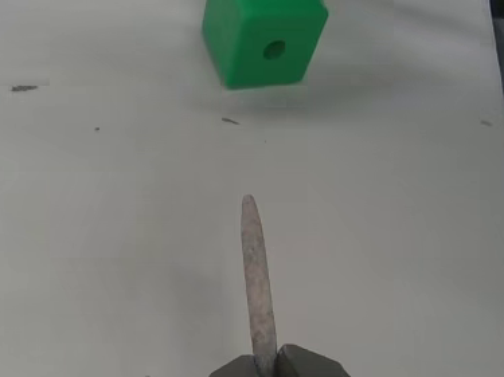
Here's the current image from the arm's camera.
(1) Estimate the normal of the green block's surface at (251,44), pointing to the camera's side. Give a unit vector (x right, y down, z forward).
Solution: (0.31, 0.77, -0.55)
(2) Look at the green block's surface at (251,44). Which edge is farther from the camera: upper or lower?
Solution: The lower edge
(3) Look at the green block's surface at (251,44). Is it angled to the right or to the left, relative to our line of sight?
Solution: Right
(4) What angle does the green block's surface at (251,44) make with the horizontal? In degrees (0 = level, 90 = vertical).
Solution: 89 degrees
